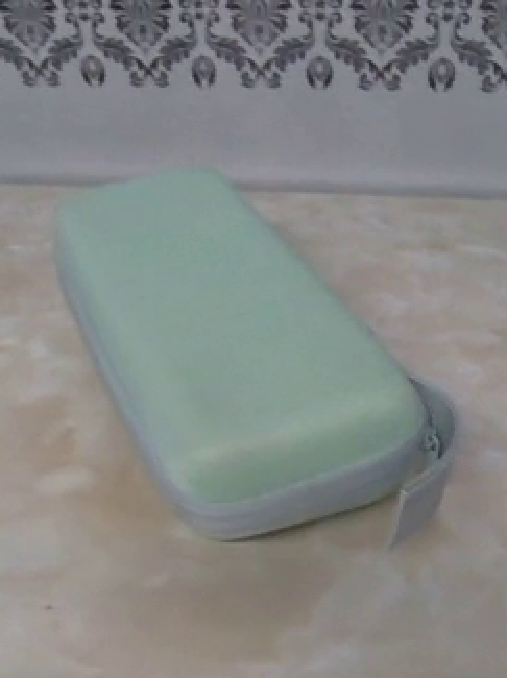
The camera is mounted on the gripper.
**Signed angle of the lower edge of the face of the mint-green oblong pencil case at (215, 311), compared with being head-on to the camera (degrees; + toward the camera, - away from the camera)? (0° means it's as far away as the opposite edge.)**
55

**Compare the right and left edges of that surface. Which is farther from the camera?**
the left edge

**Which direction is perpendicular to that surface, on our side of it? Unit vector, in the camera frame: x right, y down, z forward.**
[-0.08, -0.80, -0.60]

